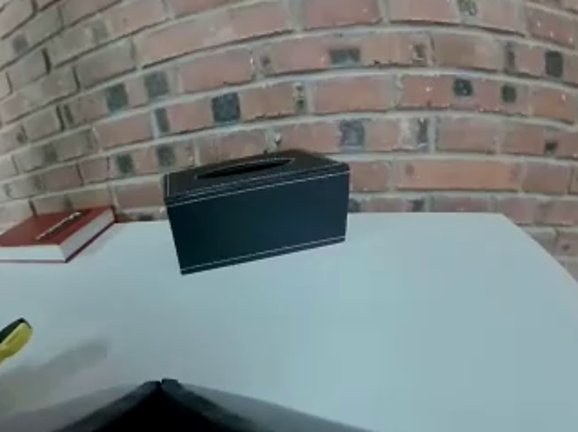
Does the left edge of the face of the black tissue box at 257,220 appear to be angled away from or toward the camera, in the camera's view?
Toward the camera.

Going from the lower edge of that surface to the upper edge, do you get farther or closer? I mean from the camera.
Closer.

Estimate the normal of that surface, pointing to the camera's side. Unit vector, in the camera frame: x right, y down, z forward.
x=0.39, y=0.38, z=-0.84

